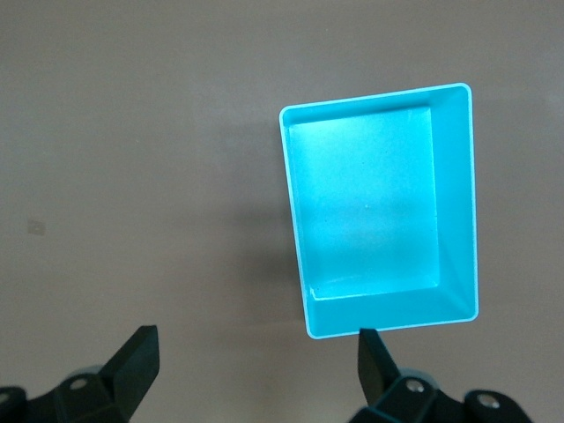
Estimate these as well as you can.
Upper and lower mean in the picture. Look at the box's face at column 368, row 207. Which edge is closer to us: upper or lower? The upper edge.
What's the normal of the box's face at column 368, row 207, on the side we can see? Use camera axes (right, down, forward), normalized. [-0.02, 0.18, -0.98]
